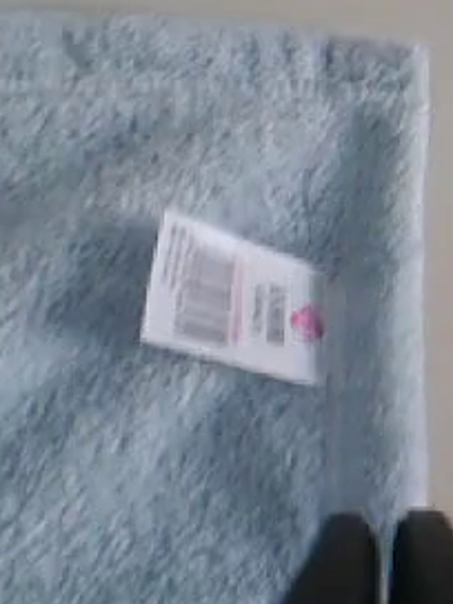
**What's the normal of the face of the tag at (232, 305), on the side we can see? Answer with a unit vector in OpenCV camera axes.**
(0.38, -0.33, -0.86)

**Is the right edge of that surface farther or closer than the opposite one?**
farther

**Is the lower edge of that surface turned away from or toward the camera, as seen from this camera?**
toward

